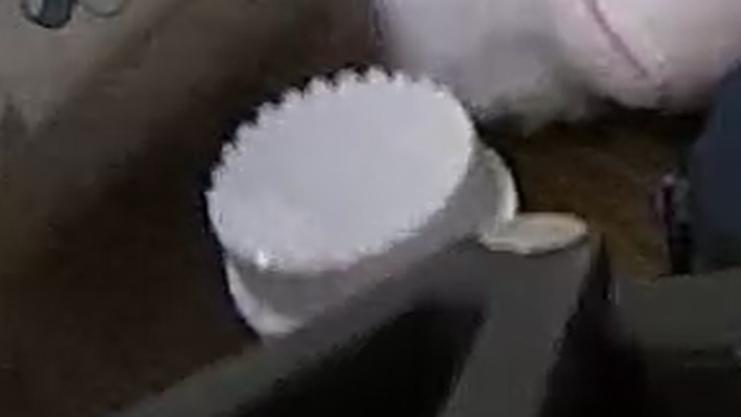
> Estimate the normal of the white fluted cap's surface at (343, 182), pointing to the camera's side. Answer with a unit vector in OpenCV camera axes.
[-0.34, -0.68, -0.65]
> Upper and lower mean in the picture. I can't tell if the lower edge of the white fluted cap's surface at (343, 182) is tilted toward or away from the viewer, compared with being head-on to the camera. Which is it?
toward the viewer
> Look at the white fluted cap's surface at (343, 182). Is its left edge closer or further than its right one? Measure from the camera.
further
